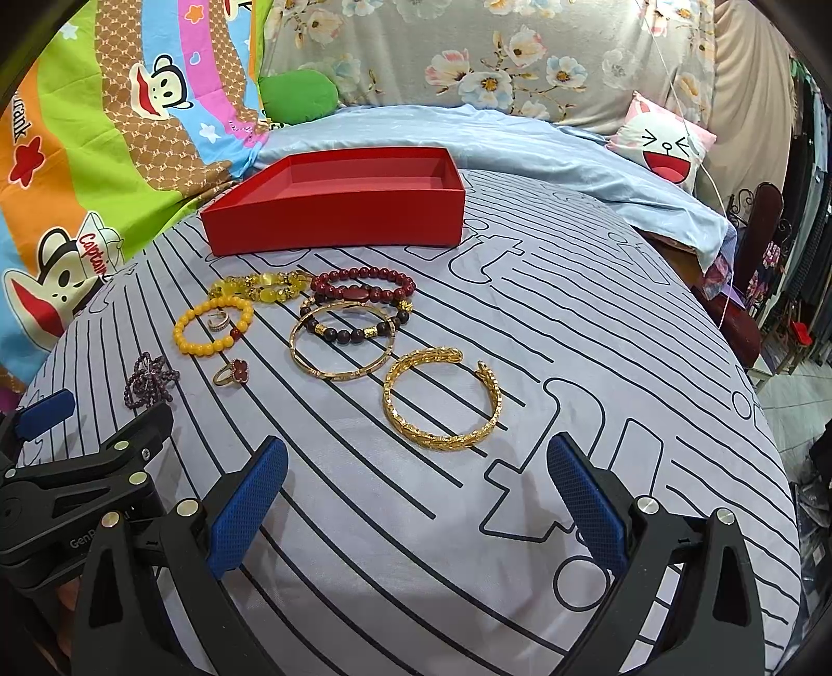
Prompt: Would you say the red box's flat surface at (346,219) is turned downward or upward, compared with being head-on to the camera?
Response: down

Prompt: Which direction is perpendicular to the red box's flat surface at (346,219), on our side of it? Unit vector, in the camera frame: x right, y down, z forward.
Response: (-0.01, 0.71, -0.71)

